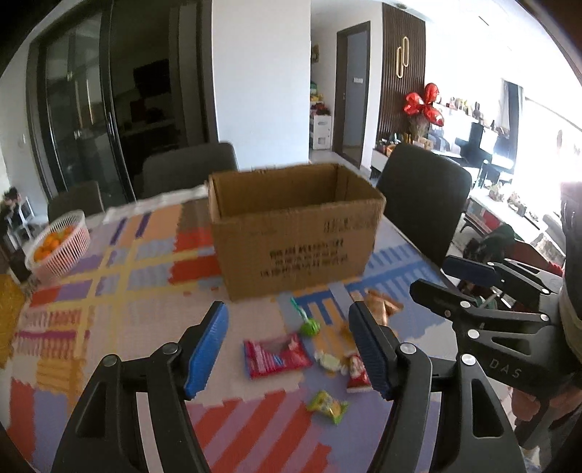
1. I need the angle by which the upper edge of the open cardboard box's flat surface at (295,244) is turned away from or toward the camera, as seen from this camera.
toward by 42 deg
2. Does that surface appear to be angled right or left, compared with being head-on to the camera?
right
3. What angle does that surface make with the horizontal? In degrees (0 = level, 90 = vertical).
89 deg
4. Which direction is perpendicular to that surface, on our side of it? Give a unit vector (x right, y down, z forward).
x=0.26, y=0.61, z=-0.75
